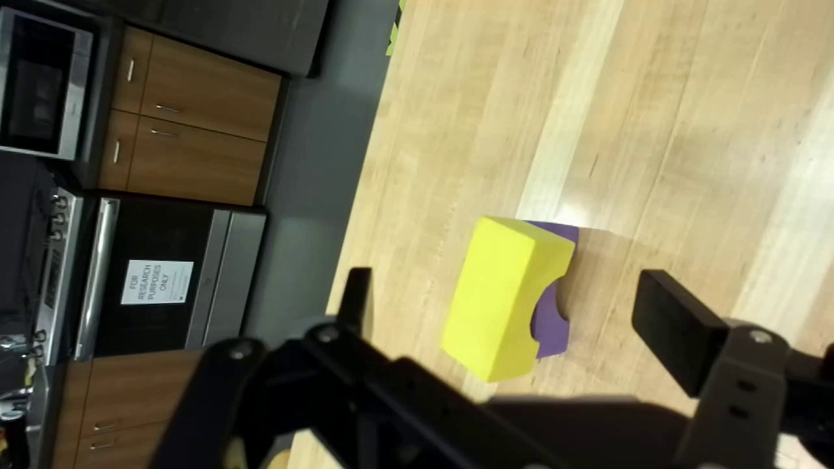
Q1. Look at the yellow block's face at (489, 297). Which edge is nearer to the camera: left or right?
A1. The right edge

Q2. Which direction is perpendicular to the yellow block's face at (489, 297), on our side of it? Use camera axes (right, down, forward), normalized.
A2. (-0.72, -0.06, -0.69)

